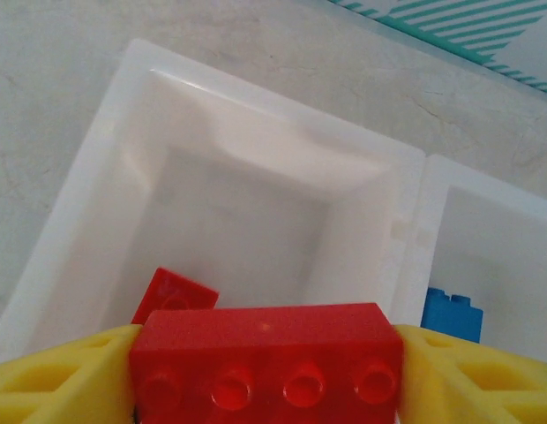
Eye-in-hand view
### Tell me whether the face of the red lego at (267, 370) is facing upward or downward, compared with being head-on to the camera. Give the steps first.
Normal (right, down, forward): x=0.07, y=0.12, z=-0.99
Result: Down.

